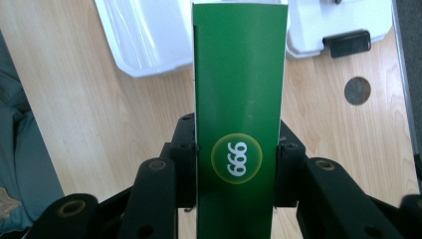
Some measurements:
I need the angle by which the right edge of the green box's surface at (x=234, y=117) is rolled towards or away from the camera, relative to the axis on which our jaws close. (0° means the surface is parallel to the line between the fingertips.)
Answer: Towards by 1°.
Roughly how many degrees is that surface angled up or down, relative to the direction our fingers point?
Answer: Up by 6°.
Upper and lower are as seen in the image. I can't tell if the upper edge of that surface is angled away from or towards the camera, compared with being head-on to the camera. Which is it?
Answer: Towards.
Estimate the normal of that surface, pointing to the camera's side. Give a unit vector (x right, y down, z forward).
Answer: (-0.01, 0.21, -0.98)
